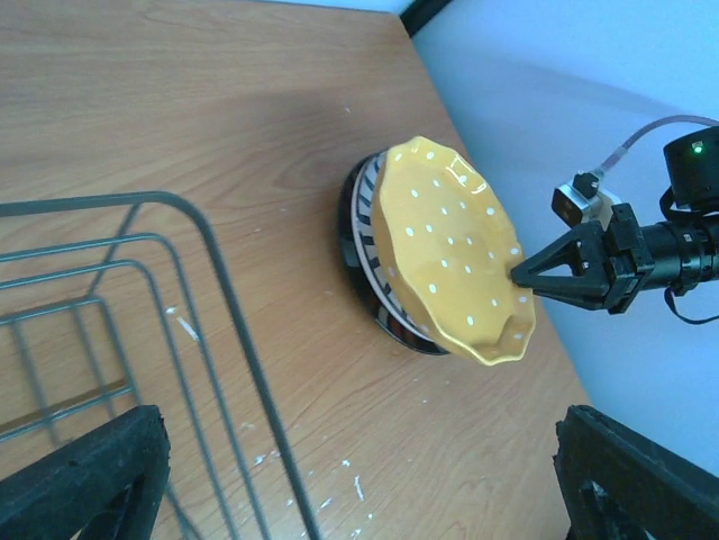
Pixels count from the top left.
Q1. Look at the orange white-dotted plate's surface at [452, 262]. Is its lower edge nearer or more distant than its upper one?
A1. nearer

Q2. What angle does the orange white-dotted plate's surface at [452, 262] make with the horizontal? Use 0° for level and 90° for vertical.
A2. 4 deg

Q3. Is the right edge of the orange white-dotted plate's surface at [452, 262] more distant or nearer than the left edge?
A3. more distant

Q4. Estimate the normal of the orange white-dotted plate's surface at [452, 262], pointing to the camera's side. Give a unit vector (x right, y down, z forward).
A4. [0.65, -0.35, -0.68]

